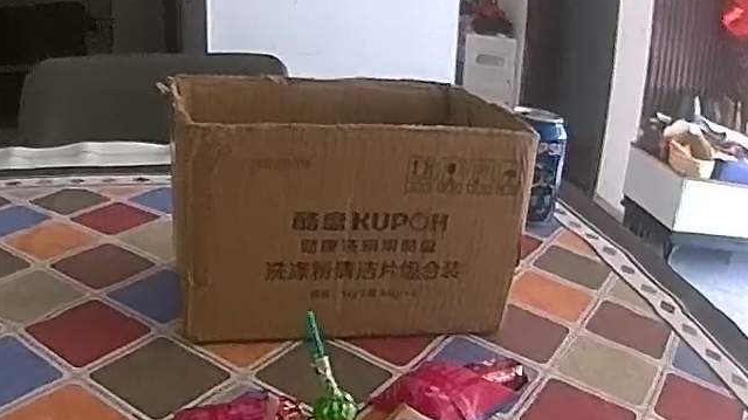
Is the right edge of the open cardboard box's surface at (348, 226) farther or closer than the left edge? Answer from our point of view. Farther.
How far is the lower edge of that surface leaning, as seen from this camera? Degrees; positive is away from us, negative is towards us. 25
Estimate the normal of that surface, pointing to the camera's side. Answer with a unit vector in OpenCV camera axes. x=0.27, y=0.39, z=-0.88
